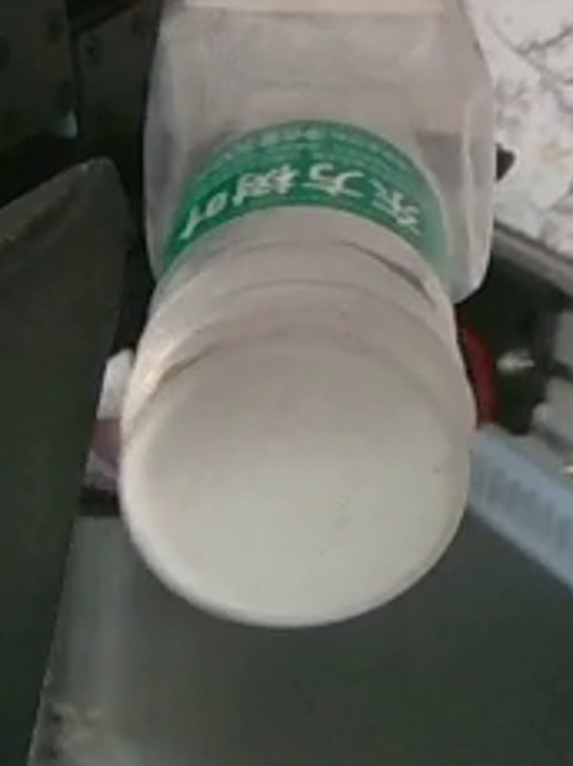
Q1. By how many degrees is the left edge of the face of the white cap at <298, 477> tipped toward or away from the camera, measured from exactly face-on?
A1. away by 4°

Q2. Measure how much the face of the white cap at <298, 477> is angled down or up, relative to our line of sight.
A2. down by 34°

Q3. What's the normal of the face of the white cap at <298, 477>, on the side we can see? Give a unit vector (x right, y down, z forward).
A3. x=-0.07, y=0.50, z=-0.86

